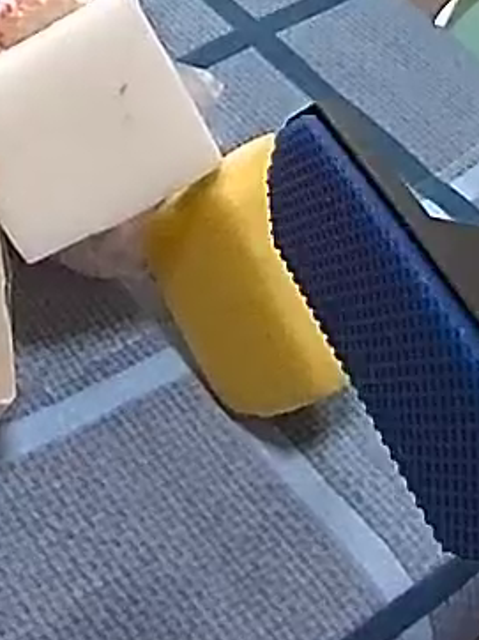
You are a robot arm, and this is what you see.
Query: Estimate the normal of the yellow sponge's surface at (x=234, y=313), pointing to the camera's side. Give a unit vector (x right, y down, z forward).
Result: (-0.67, 0.45, -0.59)
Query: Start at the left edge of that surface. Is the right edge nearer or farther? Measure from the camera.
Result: Nearer
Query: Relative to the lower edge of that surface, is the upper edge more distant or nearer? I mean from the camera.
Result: Nearer
